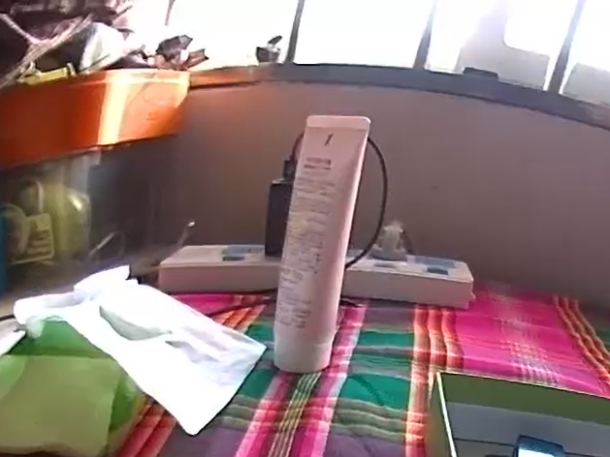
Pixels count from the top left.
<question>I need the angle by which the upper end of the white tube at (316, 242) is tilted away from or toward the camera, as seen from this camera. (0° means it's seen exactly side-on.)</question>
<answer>toward the camera by 10°</answer>
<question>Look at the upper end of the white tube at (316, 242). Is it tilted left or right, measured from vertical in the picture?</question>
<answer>right</answer>
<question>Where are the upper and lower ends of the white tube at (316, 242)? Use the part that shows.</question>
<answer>(342, 115) and (299, 373)</answer>
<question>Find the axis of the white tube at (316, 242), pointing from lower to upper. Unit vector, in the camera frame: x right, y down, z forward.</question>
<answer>[0.11, -0.99, -0.14]</answer>
